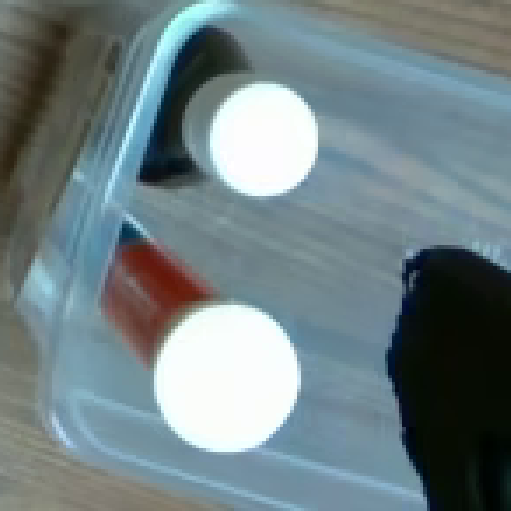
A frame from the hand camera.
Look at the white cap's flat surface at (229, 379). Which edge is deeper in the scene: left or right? right
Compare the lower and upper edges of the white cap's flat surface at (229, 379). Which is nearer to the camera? upper
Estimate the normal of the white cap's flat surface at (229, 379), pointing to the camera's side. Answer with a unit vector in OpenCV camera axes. (0.35, 0.29, -0.89)
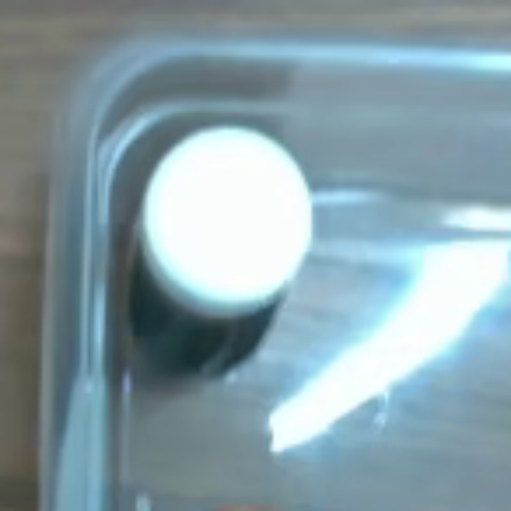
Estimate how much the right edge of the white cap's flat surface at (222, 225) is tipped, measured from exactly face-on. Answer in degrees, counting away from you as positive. 4
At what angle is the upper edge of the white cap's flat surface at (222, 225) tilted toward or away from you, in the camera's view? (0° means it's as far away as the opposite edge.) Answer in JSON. {"direction": "away", "degrees": 4}
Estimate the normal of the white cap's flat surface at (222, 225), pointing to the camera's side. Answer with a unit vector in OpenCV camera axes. (0.10, -0.04, -0.99)
